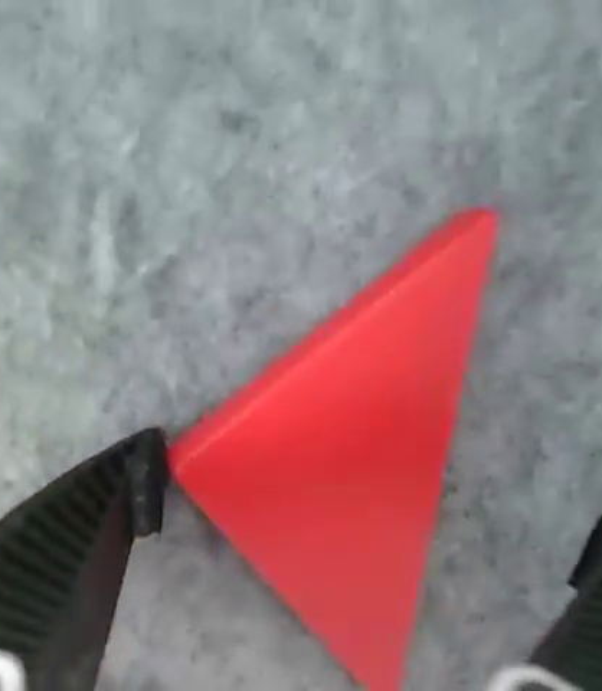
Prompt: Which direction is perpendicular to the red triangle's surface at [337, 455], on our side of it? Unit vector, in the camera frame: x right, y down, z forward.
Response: (0.29, 0.32, -0.90)

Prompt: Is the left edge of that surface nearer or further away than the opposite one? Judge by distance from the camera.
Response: Nearer

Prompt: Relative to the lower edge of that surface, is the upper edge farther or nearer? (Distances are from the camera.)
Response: Nearer

